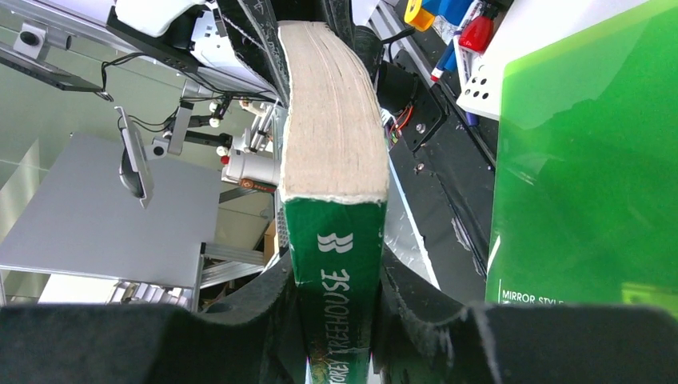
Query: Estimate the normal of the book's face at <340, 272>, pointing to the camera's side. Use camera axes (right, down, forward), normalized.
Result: x=-0.02, y=0.63, z=-0.78
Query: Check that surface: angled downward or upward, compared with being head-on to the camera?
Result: Downward
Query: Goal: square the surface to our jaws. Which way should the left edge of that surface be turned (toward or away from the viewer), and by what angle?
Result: 0°
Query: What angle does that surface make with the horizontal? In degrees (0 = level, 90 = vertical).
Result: 76°
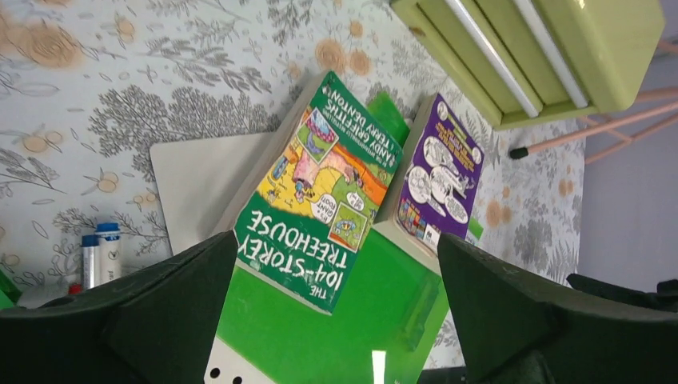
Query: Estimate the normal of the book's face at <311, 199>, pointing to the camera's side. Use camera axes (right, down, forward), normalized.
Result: x=0.62, y=-0.07, z=-0.78
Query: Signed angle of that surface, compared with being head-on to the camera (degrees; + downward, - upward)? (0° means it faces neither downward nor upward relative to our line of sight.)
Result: -3
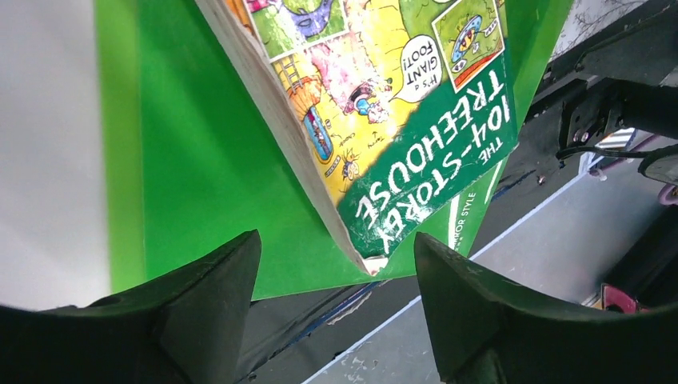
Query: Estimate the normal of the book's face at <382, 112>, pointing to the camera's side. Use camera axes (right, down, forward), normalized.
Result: x=0.49, y=0.34, z=-0.80
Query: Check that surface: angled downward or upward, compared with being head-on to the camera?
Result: Downward
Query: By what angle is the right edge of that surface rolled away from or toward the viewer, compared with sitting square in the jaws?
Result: 30° away from the viewer
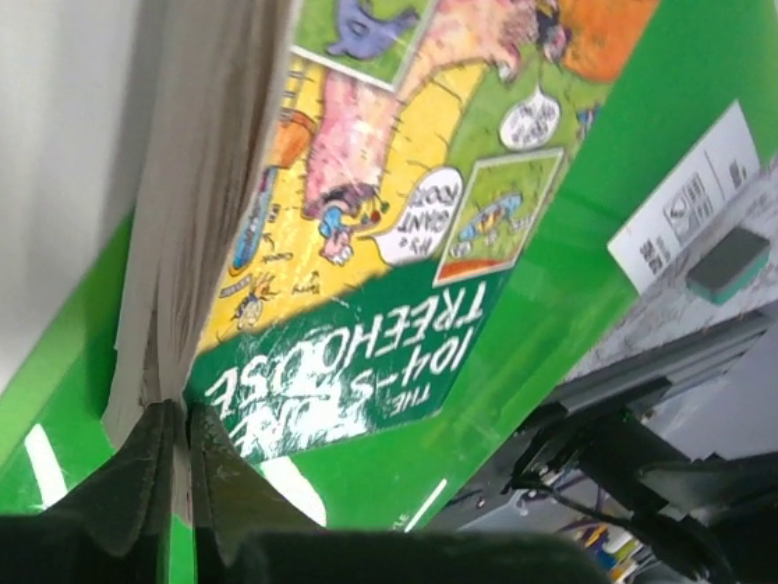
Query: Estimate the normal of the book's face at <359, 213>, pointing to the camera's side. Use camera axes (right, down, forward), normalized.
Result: x=0.66, y=0.47, z=-0.59
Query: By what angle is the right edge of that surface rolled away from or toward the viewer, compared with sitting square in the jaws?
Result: 26° away from the viewer
